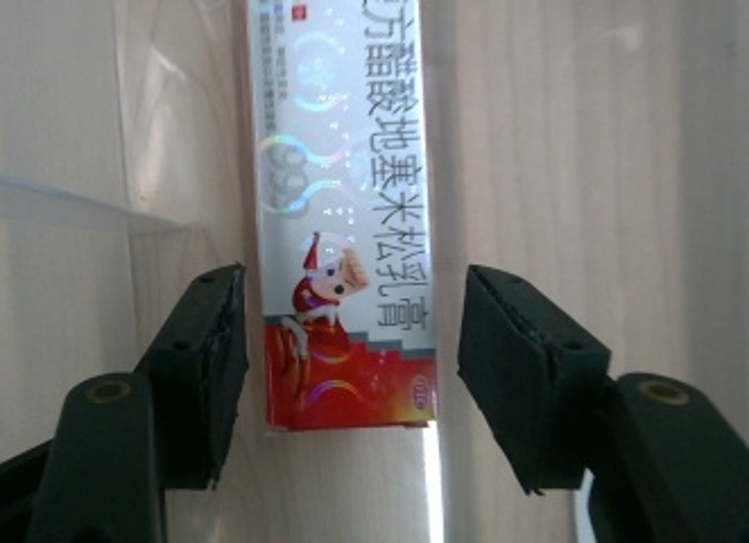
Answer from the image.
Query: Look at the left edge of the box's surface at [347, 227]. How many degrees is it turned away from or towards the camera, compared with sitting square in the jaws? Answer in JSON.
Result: {"direction": "away", "degrees": 2}
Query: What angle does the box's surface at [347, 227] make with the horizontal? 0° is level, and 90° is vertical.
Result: 3 deg.
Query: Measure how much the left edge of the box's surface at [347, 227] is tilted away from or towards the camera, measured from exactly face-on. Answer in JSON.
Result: {"direction": "towards", "degrees": 2}
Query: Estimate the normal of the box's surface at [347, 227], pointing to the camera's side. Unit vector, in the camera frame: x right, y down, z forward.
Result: x=0.09, y=0.03, z=-1.00
